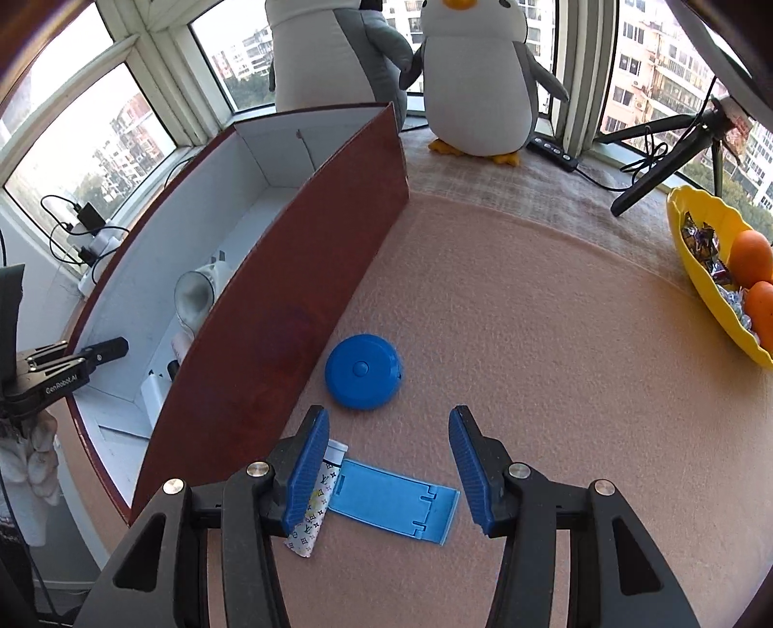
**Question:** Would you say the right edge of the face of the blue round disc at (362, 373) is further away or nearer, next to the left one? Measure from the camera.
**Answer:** Nearer

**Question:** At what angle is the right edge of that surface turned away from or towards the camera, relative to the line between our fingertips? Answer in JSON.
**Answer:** {"direction": "towards", "degrees": 9}

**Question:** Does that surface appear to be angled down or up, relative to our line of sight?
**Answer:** Up

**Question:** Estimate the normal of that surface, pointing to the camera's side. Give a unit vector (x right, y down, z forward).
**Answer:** [-0.15, -0.47, -0.87]

